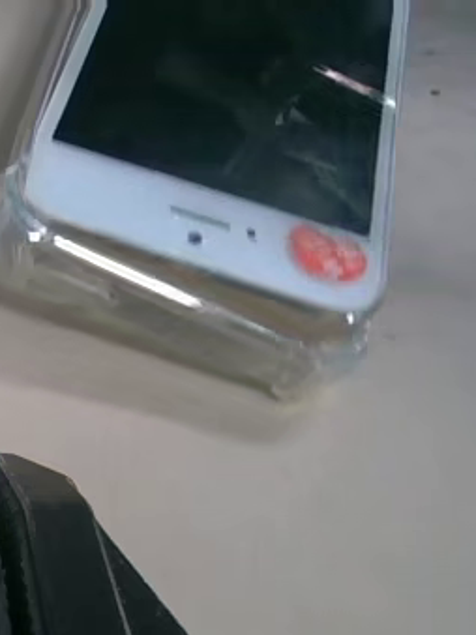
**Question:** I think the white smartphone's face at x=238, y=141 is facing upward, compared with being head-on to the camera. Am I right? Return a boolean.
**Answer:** true

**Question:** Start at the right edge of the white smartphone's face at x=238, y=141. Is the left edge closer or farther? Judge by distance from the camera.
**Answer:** closer

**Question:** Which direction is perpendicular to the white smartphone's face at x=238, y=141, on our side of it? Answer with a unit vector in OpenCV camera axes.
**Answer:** [0.42, -0.56, -0.71]

